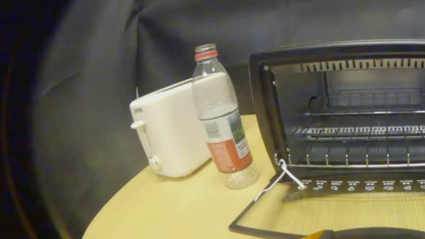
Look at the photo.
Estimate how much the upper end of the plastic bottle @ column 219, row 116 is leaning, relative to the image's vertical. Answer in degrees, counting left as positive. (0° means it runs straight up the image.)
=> 16
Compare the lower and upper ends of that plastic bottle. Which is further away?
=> The lower end
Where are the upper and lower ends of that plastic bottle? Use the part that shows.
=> column 205, row 44 and column 246, row 186
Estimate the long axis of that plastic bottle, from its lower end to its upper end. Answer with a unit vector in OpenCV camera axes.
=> [-0.28, -0.94, -0.20]
